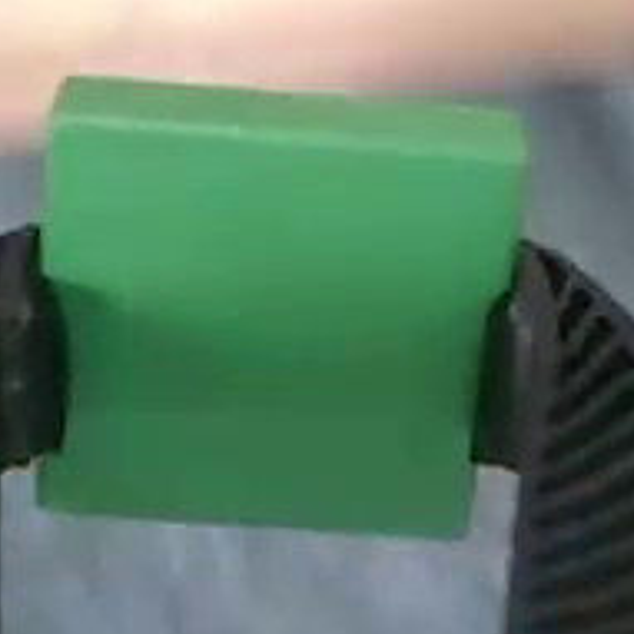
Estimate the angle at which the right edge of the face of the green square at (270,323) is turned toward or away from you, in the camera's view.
Away by 1°.
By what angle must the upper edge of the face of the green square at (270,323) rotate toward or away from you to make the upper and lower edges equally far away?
Turn it away from me by 24°.
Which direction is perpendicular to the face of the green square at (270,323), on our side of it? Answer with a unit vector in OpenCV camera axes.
(0.04, 0.40, -0.92)
